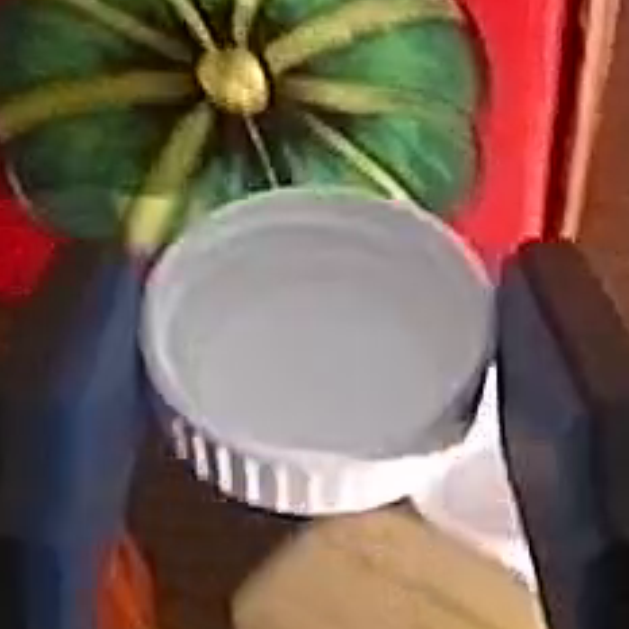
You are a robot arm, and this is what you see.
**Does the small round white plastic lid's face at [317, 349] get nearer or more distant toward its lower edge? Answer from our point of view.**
Nearer

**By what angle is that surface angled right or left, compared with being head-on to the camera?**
Right by 1°

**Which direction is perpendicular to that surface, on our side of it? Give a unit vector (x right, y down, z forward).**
[0.01, -0.66, -0.75]

